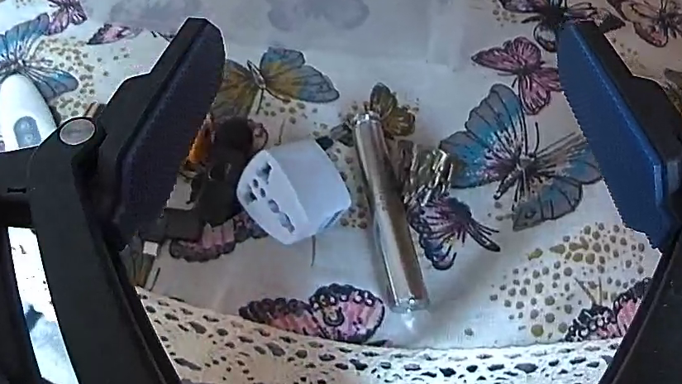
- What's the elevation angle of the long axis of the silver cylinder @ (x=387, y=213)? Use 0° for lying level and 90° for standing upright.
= 1 deg
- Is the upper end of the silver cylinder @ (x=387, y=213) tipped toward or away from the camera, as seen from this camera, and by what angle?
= Away from the camera by 27 deg
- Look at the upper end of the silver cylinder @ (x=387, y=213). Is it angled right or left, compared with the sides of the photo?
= Left
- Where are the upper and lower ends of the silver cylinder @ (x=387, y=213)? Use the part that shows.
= (x=364, y=112) and (x=412, y=312)
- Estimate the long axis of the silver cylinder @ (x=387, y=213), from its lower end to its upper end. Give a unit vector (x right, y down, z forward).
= (-0.13, -0.86, 0.49)
